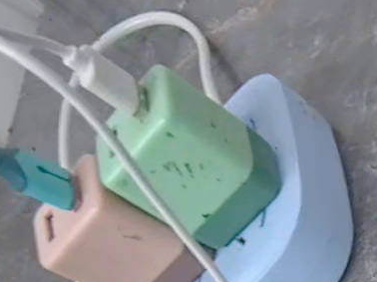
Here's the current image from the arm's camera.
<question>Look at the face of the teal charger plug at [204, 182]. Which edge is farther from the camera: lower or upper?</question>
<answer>Lower.</answer>
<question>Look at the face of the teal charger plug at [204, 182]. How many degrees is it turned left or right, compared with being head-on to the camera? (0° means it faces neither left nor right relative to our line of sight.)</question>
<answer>Right by 4°.</answer>
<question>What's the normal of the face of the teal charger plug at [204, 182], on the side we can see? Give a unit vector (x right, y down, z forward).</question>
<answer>(0.04, 0.61, -0.79)</answer>
